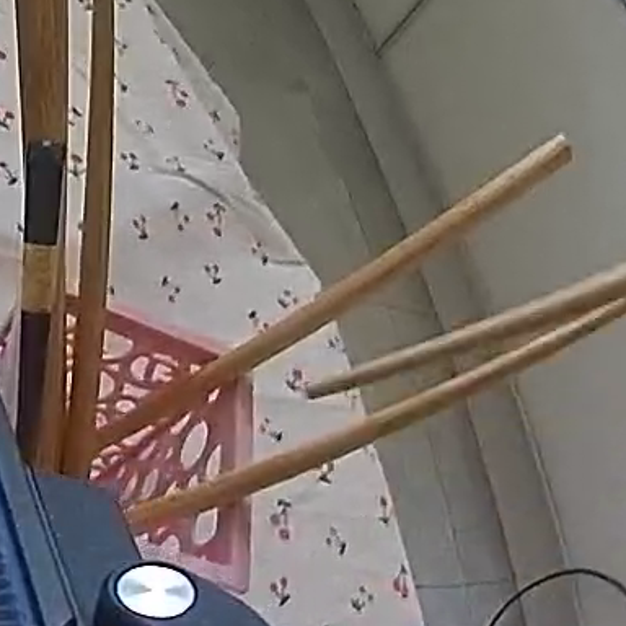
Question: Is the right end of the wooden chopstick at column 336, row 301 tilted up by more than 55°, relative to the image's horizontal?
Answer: No.

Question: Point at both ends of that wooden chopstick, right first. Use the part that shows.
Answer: column 567, row 140 and column 92, row 444

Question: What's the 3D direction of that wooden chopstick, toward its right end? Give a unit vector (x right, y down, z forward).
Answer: [0.86, -0.51, -0.01]

